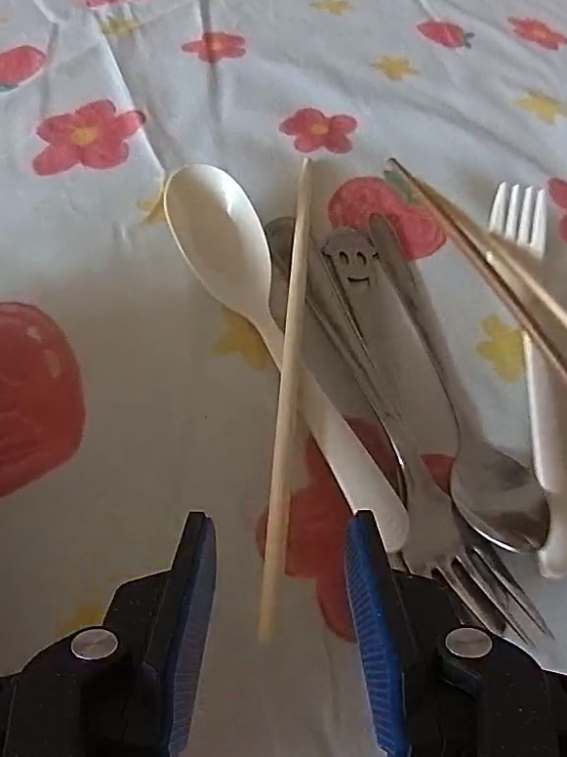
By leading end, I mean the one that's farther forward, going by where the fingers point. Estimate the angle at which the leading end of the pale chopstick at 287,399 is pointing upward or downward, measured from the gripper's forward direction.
upward by 48 deg
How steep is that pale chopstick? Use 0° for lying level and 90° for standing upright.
1 deg
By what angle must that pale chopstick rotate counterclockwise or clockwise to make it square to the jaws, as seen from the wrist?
turn it counterclockwise by 6 deg
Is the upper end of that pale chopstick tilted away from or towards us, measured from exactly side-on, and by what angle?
away from us by 30 deg
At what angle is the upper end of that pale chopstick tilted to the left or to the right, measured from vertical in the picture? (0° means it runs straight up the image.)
to the right by 5 deg
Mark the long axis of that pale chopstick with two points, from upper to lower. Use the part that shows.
307,157 and 266,641
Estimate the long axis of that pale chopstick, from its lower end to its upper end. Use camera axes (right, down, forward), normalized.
[0.08, -0.89, 0.46]
